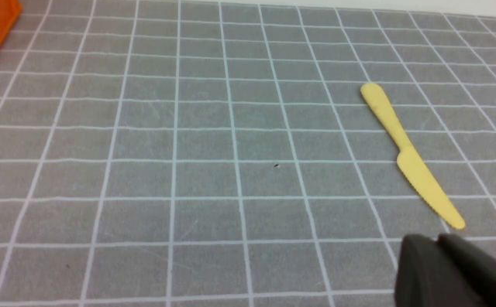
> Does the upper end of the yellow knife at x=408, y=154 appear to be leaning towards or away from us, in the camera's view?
away
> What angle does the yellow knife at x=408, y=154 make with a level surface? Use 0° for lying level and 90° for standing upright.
2°
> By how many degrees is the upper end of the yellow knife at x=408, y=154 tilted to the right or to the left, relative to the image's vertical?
30° left
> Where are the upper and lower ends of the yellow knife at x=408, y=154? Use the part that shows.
x=367, y=82 and x=453, y=232
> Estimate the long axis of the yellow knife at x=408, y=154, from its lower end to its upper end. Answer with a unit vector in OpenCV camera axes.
x=-0.17, y=-0.72, z=0.68
